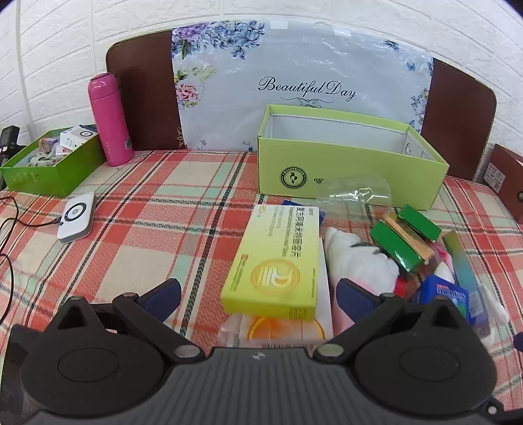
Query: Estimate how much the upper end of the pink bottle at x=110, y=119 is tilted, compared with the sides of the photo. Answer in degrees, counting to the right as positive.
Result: -15
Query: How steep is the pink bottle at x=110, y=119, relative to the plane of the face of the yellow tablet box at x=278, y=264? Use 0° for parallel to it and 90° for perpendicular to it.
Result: 89 deg
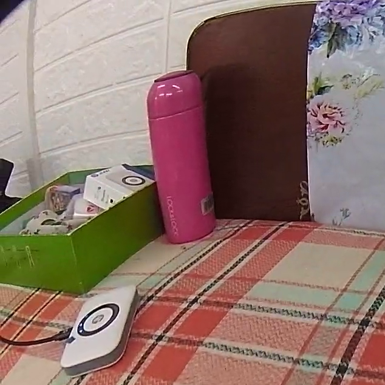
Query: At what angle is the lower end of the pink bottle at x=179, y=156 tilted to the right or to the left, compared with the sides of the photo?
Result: 8 deg right
